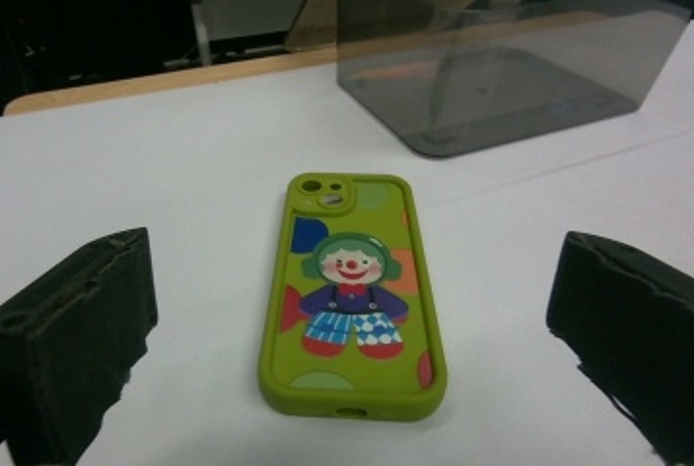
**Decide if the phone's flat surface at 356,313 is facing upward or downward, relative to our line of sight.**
up

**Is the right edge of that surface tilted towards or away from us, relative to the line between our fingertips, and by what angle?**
0°

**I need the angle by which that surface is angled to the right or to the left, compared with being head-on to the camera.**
5° right

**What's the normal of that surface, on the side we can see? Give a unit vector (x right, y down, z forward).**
[0.05, -0.74, -0.67]

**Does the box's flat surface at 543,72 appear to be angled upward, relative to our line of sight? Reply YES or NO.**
NO

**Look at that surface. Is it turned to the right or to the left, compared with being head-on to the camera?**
right

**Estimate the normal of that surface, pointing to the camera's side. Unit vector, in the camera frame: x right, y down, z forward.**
[0.43, 0.62, -0.65]

